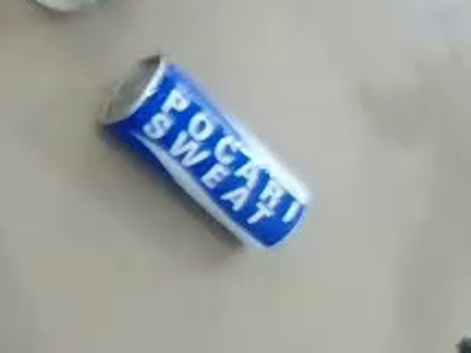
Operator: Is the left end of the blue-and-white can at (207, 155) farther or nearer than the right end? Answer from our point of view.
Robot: Nearer
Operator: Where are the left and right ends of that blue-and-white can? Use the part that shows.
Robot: (120, 82) and (291, 231)
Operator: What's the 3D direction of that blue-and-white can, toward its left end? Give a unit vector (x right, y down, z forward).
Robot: x=-0.67, y=-0.59, z=-0.45
